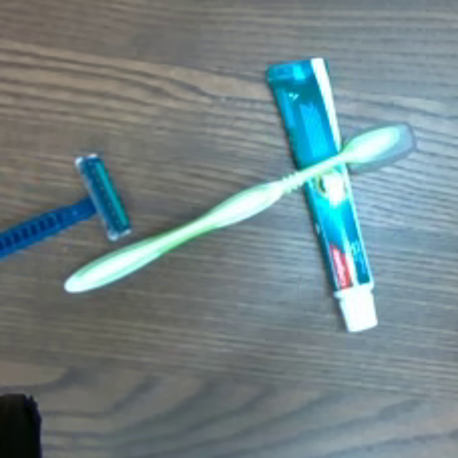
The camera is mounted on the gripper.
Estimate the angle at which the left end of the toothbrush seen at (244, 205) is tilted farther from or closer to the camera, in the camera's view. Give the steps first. Ends: left (65, 289); right (409, 128)
Axis, right to left (right, down, forward): x=-0.90, y=0.43, z=0.09
Result: 3 deg farther from the camera
